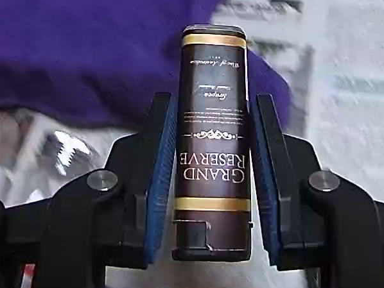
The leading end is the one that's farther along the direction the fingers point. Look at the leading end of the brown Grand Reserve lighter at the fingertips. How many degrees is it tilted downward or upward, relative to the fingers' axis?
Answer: 43 degrees up
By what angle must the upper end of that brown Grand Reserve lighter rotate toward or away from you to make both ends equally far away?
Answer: turn it 13 degrees toward me
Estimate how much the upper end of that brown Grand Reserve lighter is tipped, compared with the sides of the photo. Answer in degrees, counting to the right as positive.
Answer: 0
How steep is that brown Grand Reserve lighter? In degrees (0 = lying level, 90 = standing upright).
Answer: 8 degrees
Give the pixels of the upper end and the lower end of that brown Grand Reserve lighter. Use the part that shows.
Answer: 213,25 and 215,261
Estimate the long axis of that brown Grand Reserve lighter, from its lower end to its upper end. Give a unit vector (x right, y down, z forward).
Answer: x=0.01, y=-0.98, z=0.21
